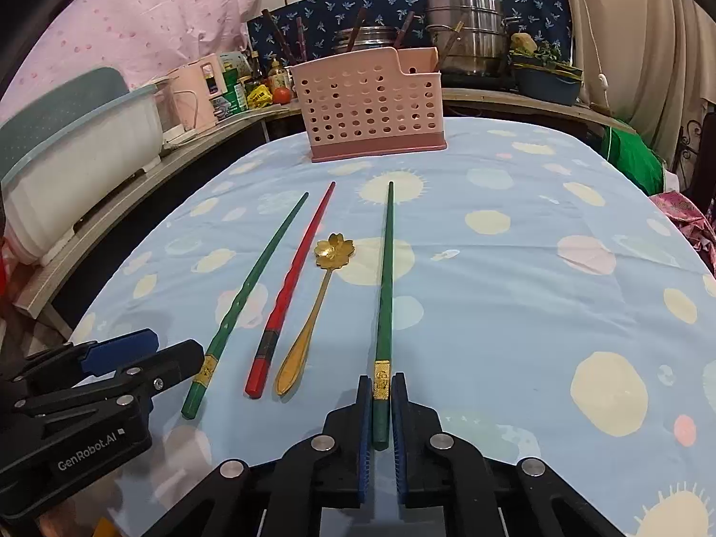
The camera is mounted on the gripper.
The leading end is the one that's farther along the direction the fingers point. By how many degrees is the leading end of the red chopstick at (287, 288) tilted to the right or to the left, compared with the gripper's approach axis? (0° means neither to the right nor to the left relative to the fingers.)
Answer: 3 degrees to the right
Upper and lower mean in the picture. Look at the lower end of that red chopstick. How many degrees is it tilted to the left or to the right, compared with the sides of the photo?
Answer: 21 degrees to the left
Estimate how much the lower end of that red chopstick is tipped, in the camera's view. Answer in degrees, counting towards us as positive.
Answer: 52
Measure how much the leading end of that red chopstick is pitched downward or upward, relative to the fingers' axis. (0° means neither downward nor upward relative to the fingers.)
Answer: 33 degrees upward
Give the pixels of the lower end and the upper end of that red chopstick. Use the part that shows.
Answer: (251, 397) and (334, 181)
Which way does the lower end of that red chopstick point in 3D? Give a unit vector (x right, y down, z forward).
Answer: [-0.10, 0.63, -0.77]
